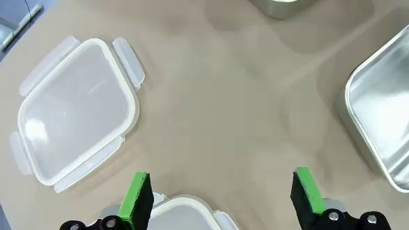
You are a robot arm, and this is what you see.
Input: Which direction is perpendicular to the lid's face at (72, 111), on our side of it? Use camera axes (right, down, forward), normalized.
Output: [-0.18, -0.08, -0.98]
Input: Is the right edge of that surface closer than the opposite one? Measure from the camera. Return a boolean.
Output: True
